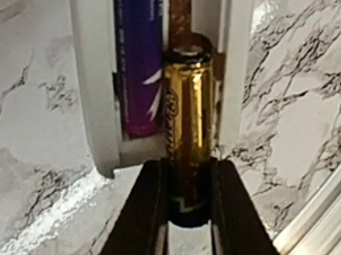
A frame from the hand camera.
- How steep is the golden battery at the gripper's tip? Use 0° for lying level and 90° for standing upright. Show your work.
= Ends: lower x=189, y=225; upper x=190, y=34
Axis, upper to lower (right, down, forward): (0.01, 0.86, 0.52)
Up: (0.32, 0.25, -0.91)
Result: 15 degrees
